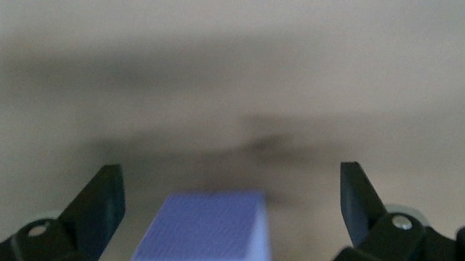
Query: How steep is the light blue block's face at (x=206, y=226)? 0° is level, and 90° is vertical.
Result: 85°
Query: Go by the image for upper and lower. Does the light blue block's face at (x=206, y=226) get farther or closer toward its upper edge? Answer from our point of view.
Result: farther
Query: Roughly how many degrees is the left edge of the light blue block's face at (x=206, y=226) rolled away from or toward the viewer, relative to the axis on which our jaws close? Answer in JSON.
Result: {"direction": "none", "degrees": 0}
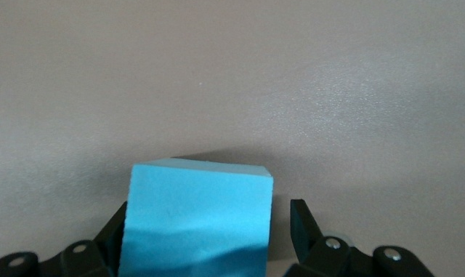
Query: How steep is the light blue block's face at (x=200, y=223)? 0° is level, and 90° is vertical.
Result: 1°
